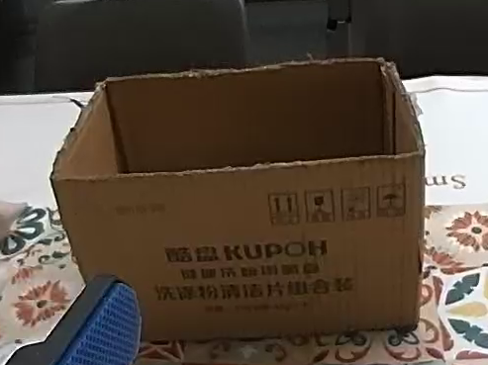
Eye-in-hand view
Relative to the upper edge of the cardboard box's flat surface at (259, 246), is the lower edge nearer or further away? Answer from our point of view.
Further away.

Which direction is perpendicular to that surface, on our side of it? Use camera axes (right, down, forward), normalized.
x=-0.06, y=0.57, z=-0.82

